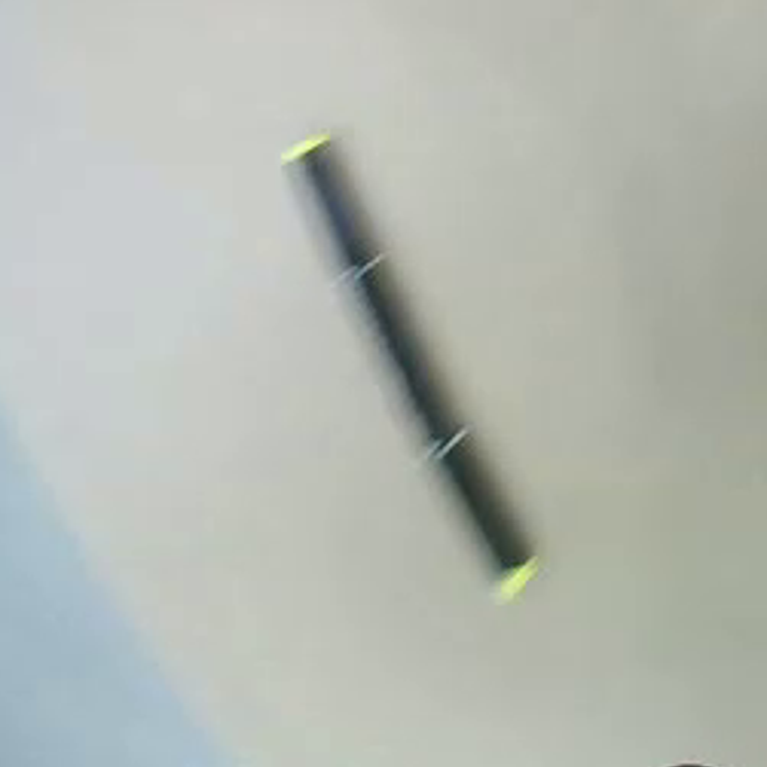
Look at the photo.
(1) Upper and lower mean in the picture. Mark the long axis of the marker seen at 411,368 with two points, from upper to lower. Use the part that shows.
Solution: 307,138 and 529,590
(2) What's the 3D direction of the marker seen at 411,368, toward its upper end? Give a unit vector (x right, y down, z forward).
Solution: x=-0.44, y=-0.85, z=-0.28
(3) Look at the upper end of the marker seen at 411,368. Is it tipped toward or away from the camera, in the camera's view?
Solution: Toward
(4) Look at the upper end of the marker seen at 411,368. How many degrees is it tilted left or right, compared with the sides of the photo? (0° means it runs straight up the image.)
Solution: 26 degrees left
